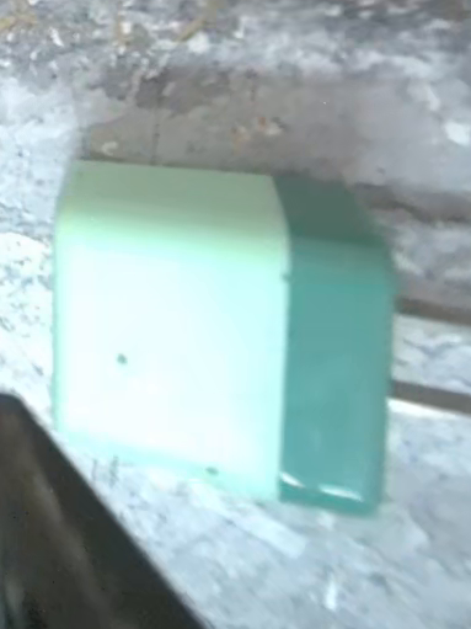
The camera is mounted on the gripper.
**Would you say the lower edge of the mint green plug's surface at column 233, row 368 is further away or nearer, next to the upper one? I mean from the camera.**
Further away

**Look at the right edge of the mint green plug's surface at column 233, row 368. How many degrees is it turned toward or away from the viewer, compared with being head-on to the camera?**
Away from the viewer by 2°

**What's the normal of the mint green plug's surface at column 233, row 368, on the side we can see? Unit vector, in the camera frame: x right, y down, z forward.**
[0.04, 0.39, -0.92]

